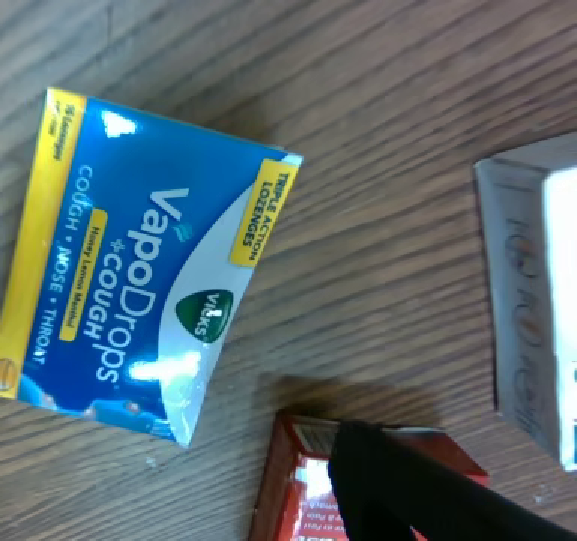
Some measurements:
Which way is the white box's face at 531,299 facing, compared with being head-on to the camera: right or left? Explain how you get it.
Normal (right, down, forward): x=-0.97, y=0.23, z=-0.10
Result: Left.
